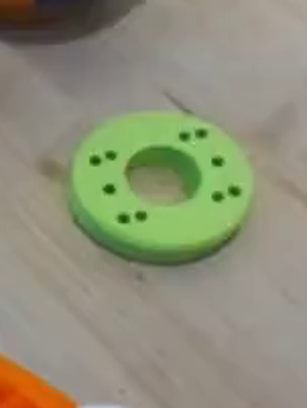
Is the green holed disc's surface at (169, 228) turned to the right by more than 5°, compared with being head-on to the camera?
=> Yes.
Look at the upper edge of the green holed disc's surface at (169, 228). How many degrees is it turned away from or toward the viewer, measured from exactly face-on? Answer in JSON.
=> {"direction": "away", "degrees": 29}
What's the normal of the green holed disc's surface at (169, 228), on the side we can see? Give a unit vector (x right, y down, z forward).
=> (0.28, -0.49, -0.83)
